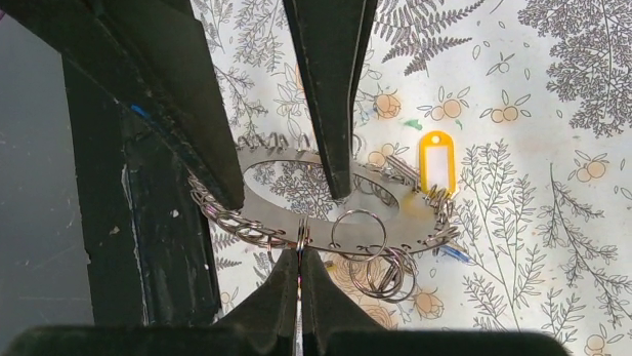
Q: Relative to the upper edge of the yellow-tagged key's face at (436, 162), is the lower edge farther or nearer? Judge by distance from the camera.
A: nearer
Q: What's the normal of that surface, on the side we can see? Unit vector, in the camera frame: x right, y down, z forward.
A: [-0.27, -0.14, -0.95]
